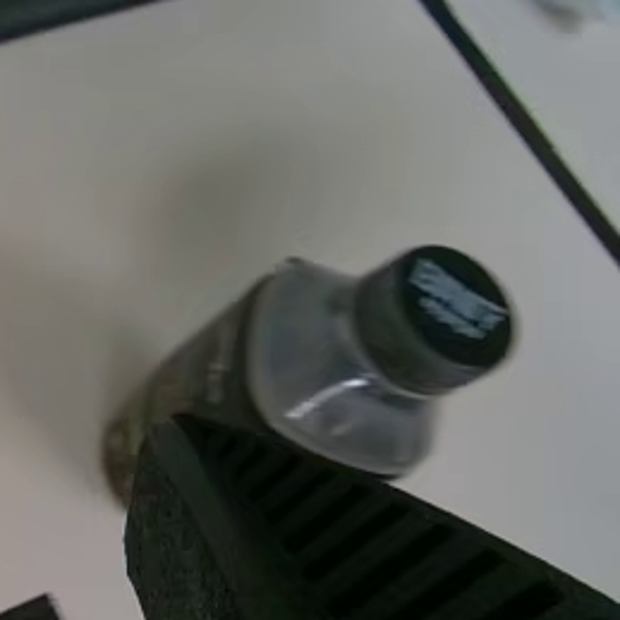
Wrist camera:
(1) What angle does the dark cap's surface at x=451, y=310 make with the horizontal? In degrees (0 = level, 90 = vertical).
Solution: 4°
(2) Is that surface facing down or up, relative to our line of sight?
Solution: up
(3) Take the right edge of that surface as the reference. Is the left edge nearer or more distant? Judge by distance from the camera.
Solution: nearer
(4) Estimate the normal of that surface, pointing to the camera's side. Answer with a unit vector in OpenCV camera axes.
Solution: [0.51, -0.42, -0.75]
